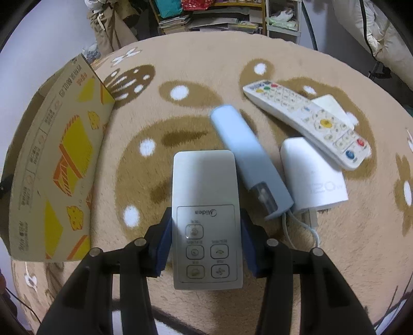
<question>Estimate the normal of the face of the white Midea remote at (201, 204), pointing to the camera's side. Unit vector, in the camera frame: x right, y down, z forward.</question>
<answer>x=-0.08, y=-0.39, z=-0.92</answer>
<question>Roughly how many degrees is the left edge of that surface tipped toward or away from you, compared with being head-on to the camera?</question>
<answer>6° away</answer>
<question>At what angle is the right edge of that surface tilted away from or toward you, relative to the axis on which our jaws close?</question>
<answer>5° toward</answer>
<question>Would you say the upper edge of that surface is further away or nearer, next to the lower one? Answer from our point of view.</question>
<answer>further away</answer>
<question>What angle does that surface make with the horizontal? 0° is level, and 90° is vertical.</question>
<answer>4°</answer>
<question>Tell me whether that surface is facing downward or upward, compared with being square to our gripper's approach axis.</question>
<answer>up</answer>
